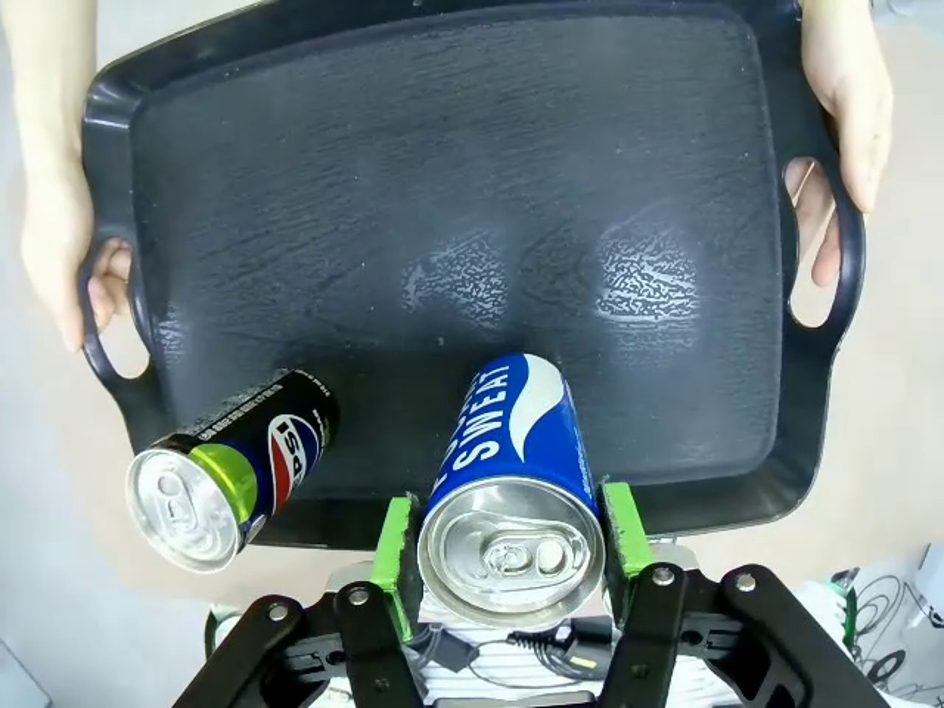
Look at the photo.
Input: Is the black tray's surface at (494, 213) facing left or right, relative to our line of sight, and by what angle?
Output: left by 2°
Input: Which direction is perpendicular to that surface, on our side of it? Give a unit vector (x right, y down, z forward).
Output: (-0.08, 0.24, -0.97)
